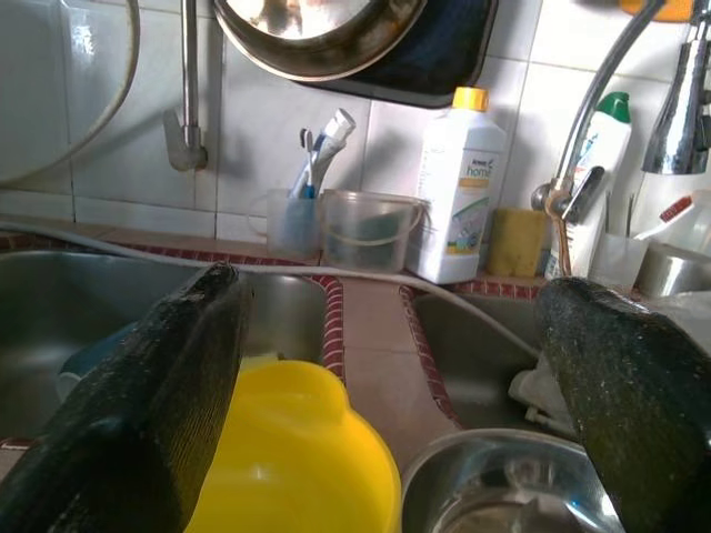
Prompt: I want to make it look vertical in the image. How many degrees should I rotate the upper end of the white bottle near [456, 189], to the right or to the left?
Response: turn it to the left by 8 degrees

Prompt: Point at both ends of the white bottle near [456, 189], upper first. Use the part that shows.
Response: [470, 87] and [442, 284]

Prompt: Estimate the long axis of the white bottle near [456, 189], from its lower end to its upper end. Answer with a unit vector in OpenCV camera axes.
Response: (0.09, -0.96, -0.26)

